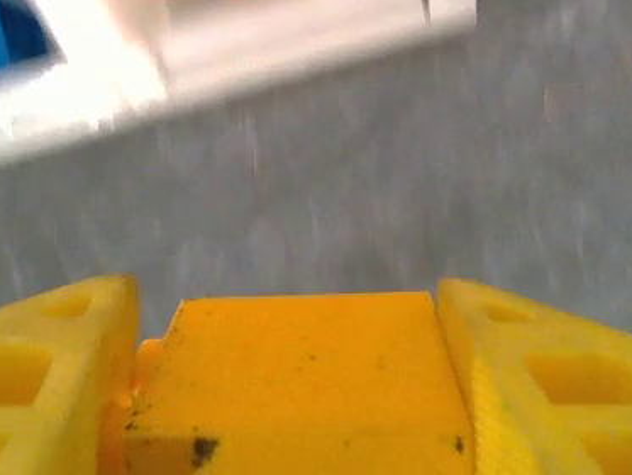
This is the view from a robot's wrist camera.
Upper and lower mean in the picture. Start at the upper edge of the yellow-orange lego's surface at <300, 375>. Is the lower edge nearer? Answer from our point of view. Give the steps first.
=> Normal (right, down, forward): (-0.04, -0.89, -0.46)
Result: yes
